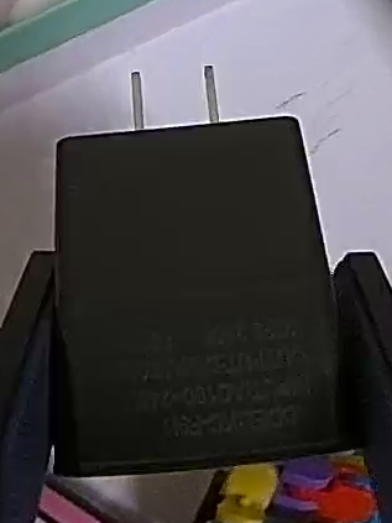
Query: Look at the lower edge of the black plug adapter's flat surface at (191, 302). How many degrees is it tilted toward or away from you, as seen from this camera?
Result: 12° toward
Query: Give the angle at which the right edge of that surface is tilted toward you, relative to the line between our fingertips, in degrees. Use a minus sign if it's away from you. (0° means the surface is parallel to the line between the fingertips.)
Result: 3
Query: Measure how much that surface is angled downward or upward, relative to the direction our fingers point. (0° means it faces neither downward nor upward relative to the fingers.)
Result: 43° up
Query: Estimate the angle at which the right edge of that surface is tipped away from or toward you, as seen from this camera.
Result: 3° toward
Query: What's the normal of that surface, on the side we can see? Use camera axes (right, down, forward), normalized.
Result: [-0.04, -0.25, -0.97]
